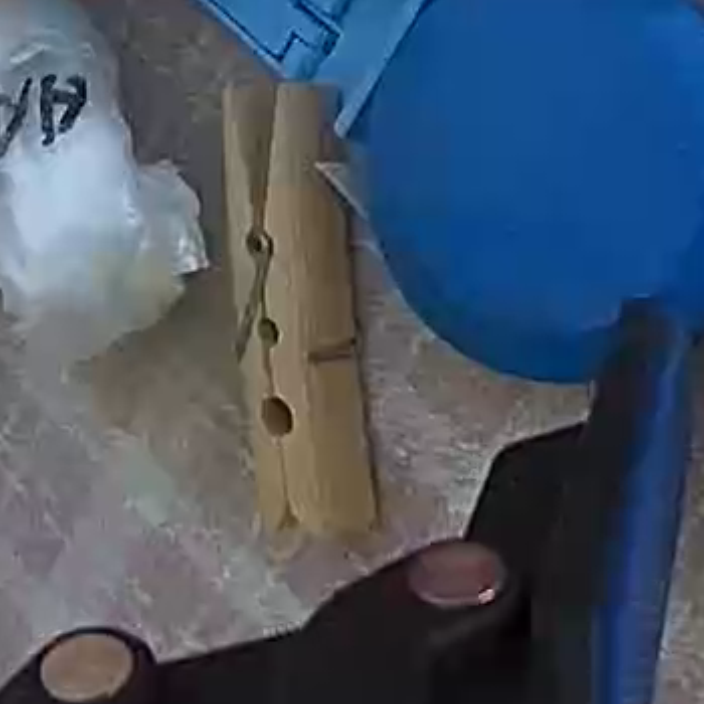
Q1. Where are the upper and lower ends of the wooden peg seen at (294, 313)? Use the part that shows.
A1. (278, 78) and (322, 545)

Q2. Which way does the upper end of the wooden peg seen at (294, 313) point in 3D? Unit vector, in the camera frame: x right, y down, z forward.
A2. (-0.08, -0.99, -0.13)

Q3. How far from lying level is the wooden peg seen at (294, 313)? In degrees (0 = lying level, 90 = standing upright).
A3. 2°

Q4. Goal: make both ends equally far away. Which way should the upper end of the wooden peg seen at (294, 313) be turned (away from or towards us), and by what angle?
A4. turn it away from us by 6°

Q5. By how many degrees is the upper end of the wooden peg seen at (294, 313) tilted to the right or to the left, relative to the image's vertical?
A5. left by 5°

